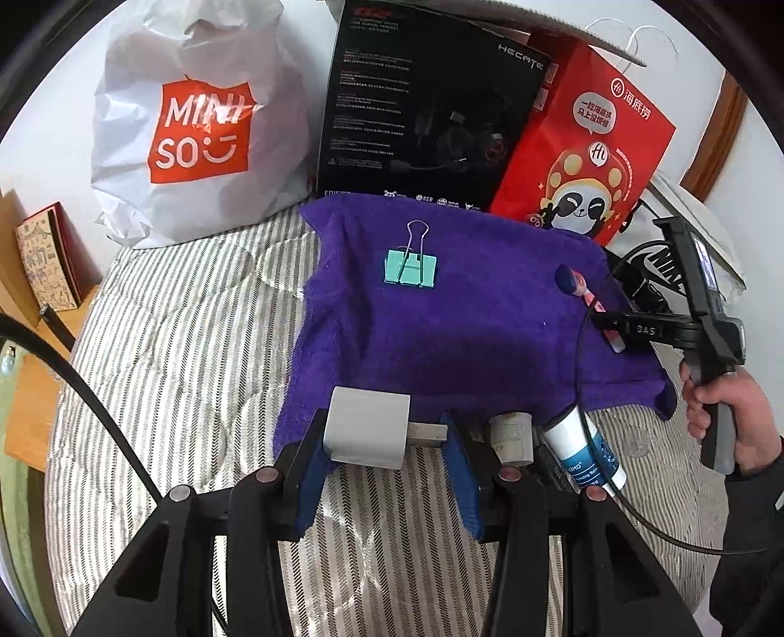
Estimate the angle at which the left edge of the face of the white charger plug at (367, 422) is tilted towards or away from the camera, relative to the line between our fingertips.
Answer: 0°
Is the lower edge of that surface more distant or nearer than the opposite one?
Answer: nearer
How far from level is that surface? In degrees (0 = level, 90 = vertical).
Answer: 9°
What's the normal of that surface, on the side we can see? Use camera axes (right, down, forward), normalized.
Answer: (0.03, -0.58, -0.81)
